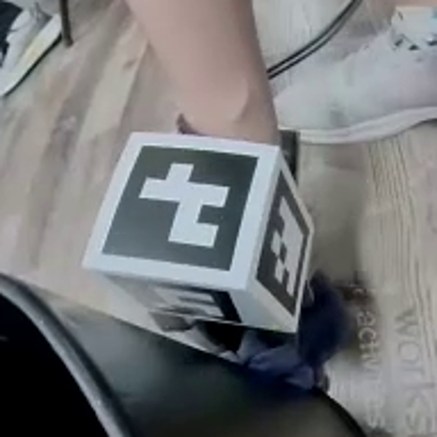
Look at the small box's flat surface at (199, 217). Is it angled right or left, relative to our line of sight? Left
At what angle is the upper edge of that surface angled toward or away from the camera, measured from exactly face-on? Away from the camera by 26°
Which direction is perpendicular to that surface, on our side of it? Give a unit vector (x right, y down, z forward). [-0.16, -0.43, -0.89]
